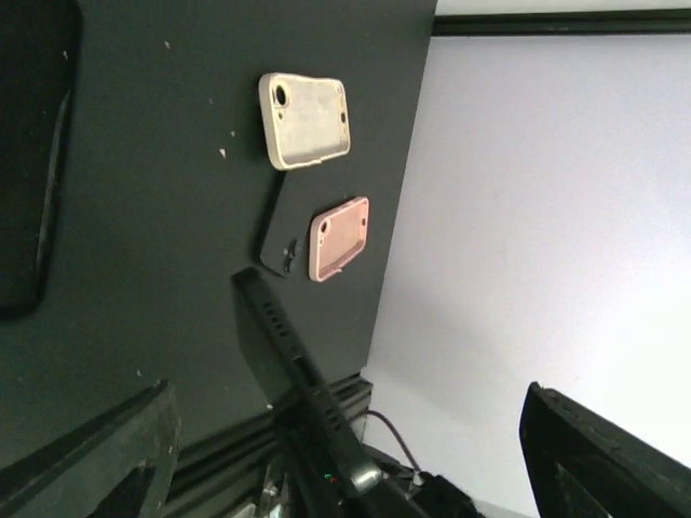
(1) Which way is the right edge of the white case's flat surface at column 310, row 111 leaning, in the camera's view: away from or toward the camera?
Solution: away
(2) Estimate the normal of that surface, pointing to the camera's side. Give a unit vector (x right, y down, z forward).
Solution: (0.90, 0.08, -0.42)
